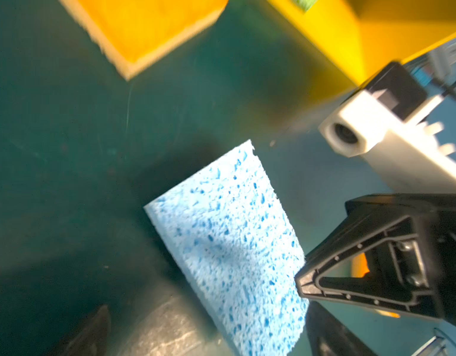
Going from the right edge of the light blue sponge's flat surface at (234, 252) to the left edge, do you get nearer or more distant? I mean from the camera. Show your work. Normal (right, down, forward): x=0.57, y=-0.20, z=-0.80
Result: Nearer.
